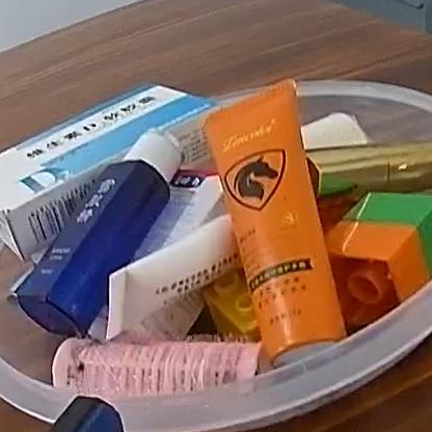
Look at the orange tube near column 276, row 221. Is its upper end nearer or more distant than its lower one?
more distant
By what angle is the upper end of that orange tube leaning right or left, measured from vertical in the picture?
left by 13 degrees
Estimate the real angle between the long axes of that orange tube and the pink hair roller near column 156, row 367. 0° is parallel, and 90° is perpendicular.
79 degrees
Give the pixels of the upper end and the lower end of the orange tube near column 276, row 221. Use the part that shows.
column 247, row 87 and column 308, row 354
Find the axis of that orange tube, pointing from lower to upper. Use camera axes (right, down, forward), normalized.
x=-0.14, y=-0.82, z=0.56
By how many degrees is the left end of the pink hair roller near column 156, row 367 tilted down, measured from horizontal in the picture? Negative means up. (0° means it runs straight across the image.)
3
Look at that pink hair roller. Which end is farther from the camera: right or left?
left
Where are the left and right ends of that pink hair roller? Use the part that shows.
column 51, row 371 and column 262, row 360
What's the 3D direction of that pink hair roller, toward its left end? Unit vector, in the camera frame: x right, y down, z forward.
x=-0.95, y=0.11, z=0.28
